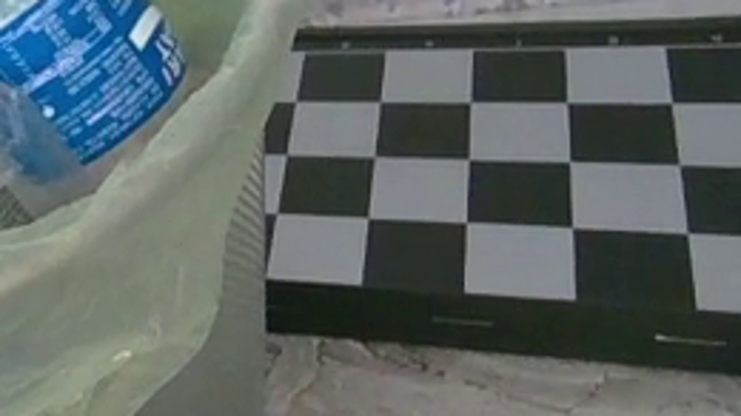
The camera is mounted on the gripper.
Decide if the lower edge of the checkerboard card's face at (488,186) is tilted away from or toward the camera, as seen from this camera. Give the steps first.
Normal (right, down, forward): x=0.00, y=-0.68, z=-0.73
Result: Toward the camera.
